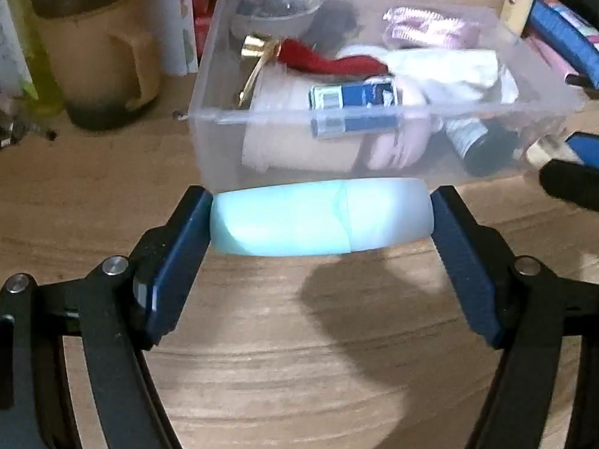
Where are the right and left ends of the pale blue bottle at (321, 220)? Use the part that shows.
(433, 209) and (209, 223)

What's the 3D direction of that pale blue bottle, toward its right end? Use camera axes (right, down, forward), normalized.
x=1.00, y=-0.05, z=-0.03

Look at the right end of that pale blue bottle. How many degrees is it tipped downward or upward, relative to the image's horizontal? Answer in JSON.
{"direction": "up", "degrees": 4}

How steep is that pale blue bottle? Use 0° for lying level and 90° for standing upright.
5 degrees

